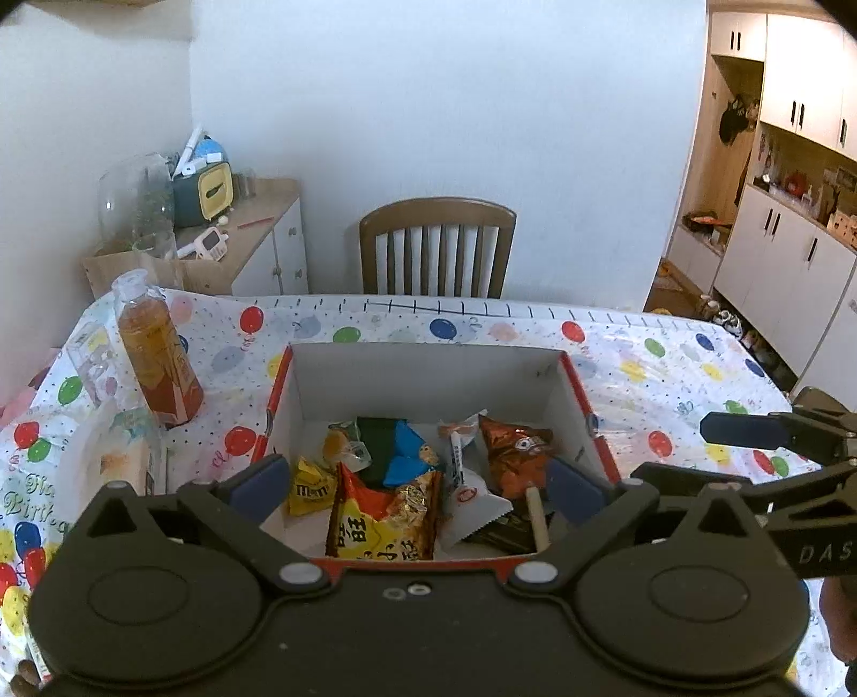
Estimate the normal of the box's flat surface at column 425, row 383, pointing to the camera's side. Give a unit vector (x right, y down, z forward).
[0.05, 0.52, -0.85]
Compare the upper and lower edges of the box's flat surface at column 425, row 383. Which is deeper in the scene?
lower
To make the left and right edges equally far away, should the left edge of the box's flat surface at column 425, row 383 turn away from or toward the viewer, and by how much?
turn it away from the viewer by 3°
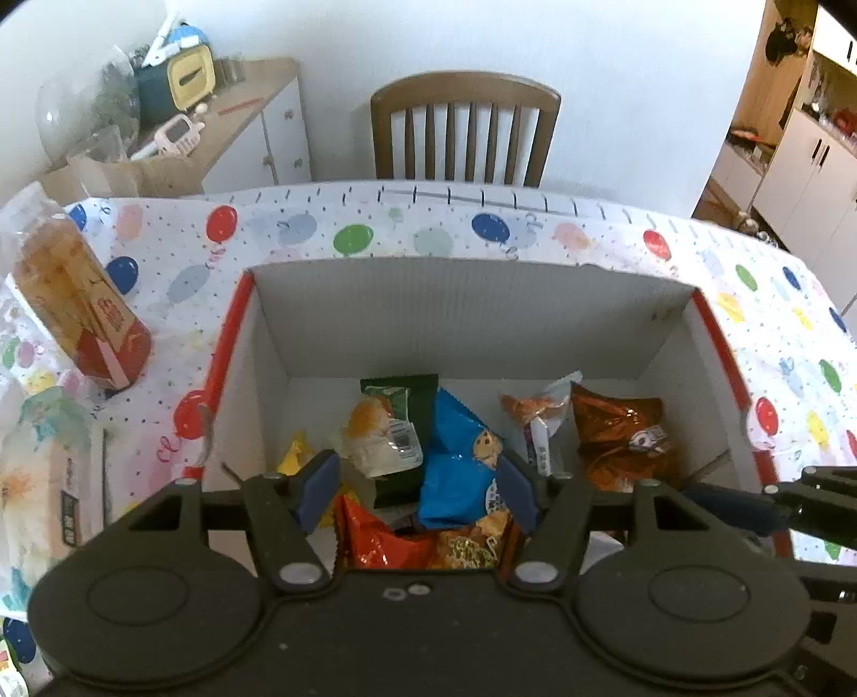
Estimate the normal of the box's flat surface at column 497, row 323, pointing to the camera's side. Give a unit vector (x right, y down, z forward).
[0.02, 0.74, -0.67]
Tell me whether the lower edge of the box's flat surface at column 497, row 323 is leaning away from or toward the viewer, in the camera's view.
away
